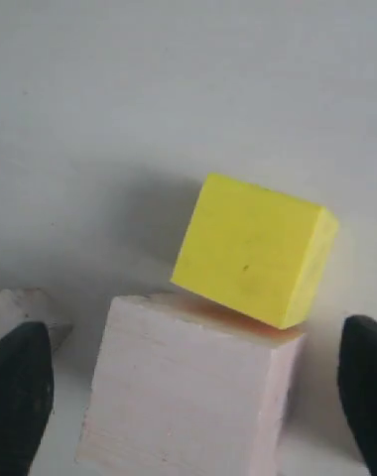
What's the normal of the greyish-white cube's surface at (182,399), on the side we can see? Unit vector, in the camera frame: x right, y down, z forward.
(-0.39, -0.07, -0.92)
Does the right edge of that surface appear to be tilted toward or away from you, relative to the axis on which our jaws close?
toward
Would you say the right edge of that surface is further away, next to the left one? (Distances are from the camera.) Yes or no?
no
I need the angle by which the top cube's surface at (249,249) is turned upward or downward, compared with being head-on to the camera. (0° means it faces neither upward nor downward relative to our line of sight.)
5 degrees up
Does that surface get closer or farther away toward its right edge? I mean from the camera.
closer
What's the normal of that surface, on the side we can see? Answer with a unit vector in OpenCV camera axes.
(-0.41, -0.10, -0.91)
